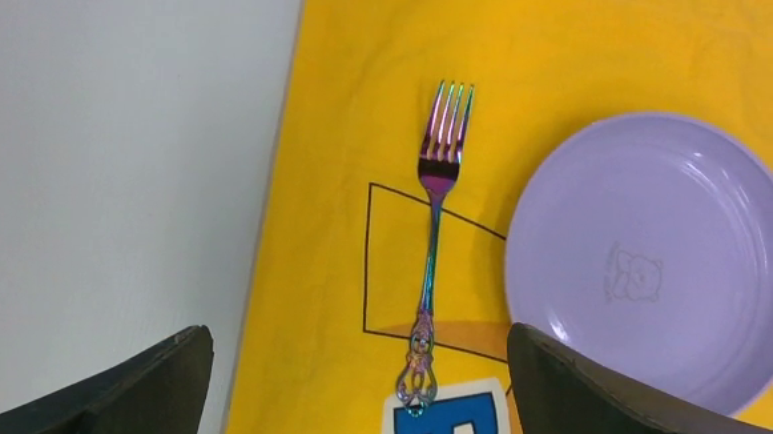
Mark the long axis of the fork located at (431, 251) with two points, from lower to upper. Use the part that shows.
(413, 416) and (448, 80)
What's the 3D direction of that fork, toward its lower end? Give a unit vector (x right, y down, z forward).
(-0.10, 0.98, -0.14)
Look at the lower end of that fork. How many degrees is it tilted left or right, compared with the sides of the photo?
Left by 6°
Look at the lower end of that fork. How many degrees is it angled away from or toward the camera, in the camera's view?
Toward the camera by 6°
